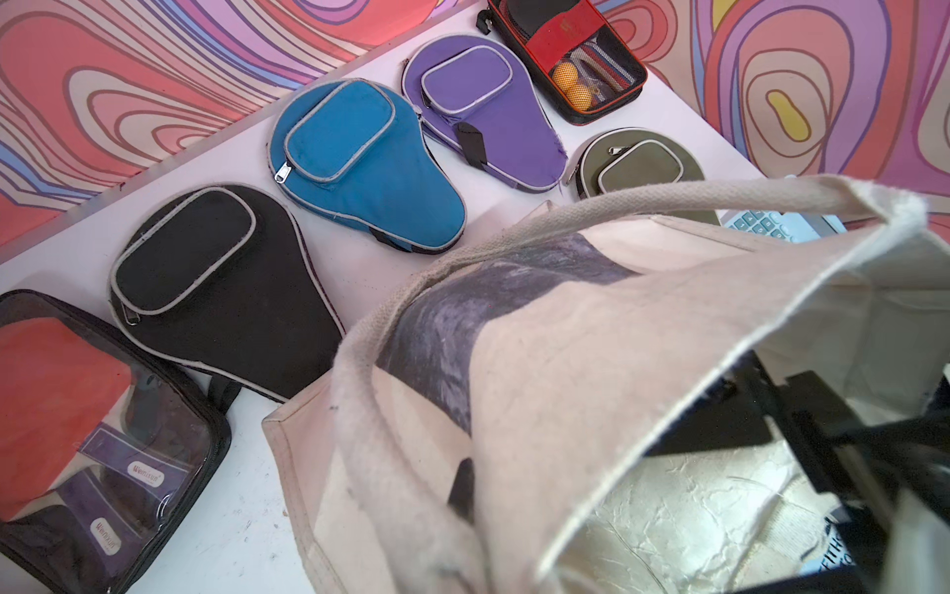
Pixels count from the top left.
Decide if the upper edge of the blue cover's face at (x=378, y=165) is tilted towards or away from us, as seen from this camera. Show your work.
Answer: Normal (right, down, forward): [0.18, -0.16, -0.97]
Result: Away from us.
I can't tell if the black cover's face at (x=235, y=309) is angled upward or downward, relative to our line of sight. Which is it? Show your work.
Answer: Normal (right, down, forward): [0.09, -0.18, -0.98]
Result: Upward.
